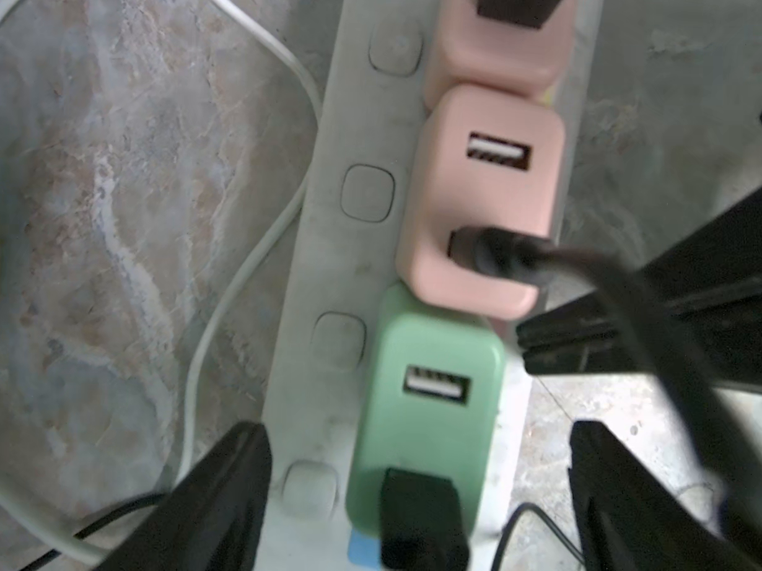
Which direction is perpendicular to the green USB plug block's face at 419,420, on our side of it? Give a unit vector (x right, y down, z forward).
(-0.08, 0.13, -0.99)
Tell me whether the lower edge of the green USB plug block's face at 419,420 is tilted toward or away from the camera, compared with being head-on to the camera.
Away from the camera.
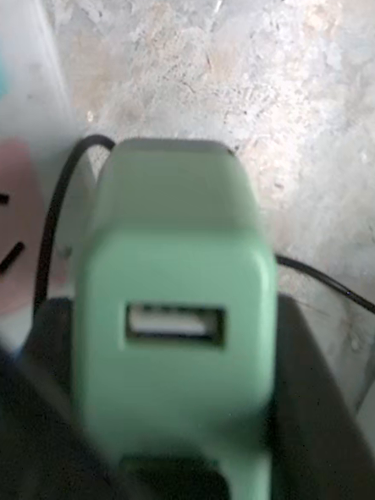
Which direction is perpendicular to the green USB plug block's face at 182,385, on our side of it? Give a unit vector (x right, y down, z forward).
(0.05, 0.52, -0.85)
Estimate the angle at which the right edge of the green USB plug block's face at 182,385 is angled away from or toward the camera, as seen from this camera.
3 deg away from the camera.
